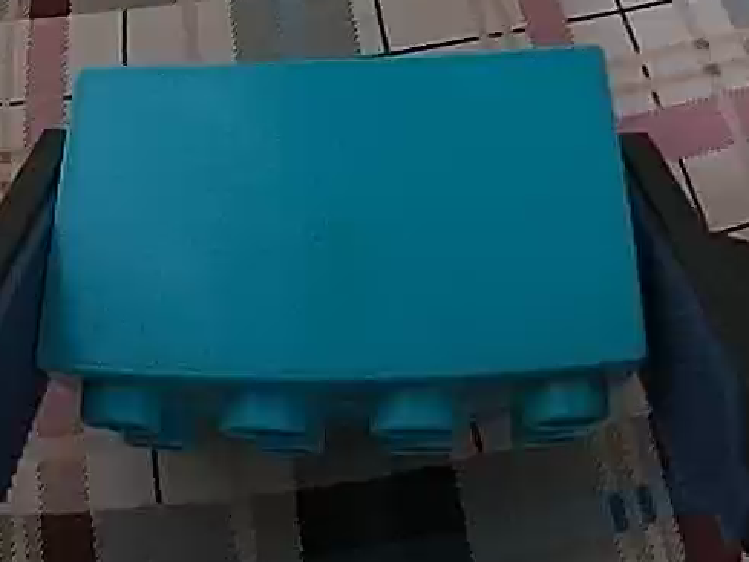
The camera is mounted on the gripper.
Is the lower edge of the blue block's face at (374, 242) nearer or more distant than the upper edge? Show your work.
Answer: Normal (right, down, forward): x=-0.04, y=-0.30, z=-0.95
Result: nearer
